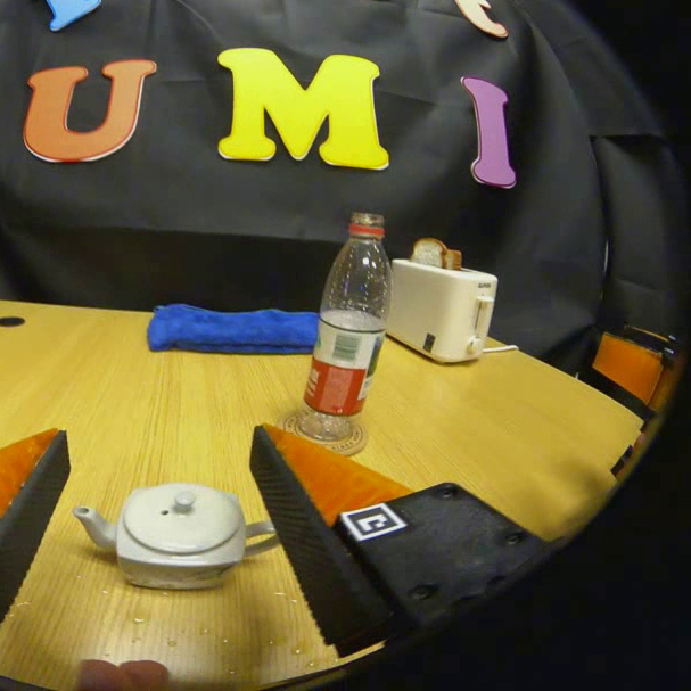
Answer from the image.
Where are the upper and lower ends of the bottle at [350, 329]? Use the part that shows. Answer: [366, 213] and [317, 443]
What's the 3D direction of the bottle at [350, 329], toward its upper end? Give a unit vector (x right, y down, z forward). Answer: x=0.19, y=-0.96, z=-0.21
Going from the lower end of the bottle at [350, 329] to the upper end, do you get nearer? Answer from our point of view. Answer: Yep
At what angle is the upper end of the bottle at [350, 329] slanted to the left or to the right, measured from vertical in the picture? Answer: 12 degrees to the right
